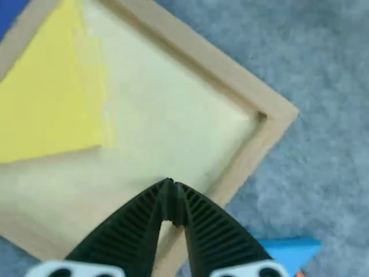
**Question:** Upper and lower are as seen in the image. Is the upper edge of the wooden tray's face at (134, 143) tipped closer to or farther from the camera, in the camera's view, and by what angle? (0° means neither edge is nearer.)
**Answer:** Closer to the camera by 7°.

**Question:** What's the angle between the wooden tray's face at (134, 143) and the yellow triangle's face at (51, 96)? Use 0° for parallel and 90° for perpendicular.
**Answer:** 4°.

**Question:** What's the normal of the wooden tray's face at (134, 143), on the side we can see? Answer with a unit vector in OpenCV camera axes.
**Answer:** [-0.01, 0.10, -1.00]

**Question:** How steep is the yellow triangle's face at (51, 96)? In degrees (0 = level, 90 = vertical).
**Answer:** 2°.

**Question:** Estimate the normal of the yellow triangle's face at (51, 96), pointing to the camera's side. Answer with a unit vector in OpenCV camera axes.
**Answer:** [0.06, 0.09, -0.99]

